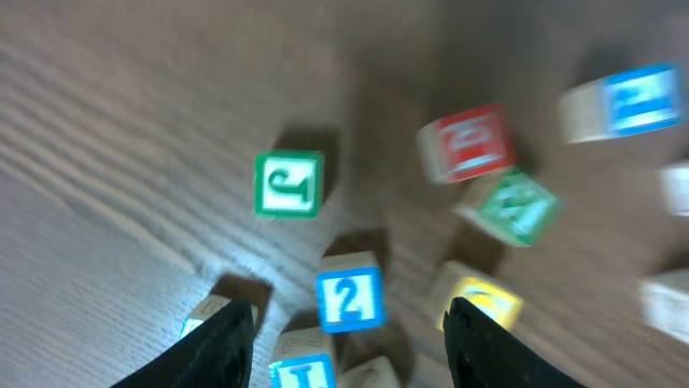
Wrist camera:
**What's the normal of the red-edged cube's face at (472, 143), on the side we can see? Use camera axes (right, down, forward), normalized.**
(-0.01, 0.08, -1.00)

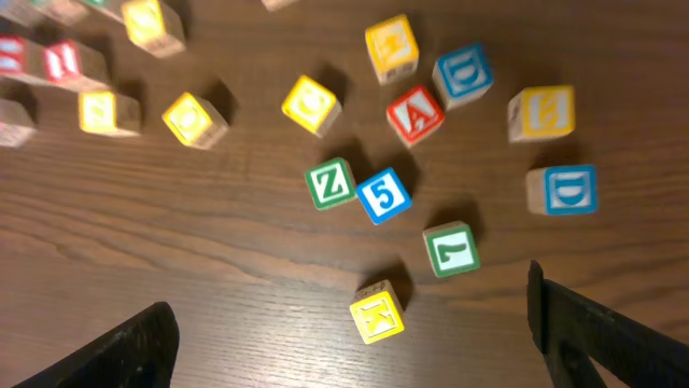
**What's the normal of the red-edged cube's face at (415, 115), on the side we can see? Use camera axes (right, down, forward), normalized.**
(-0.14, 0.03, -0.99)

